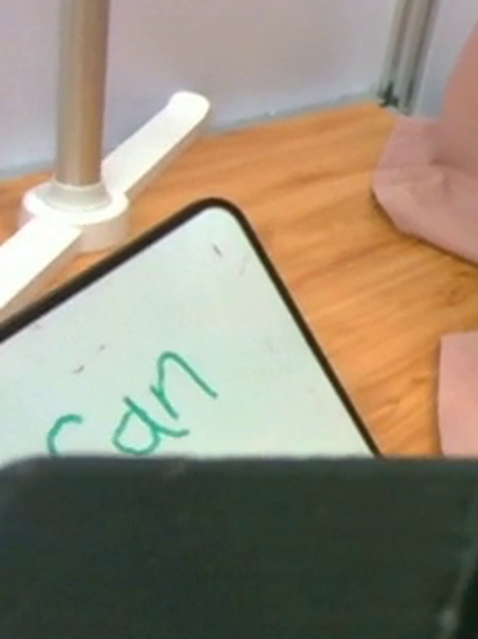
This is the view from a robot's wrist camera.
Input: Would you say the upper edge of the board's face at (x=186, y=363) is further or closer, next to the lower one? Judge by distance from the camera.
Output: Further
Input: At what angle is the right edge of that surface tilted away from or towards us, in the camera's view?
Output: 46 deg away
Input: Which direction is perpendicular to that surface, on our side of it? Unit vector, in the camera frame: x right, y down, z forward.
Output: [0.74, -0.14, -0.65]
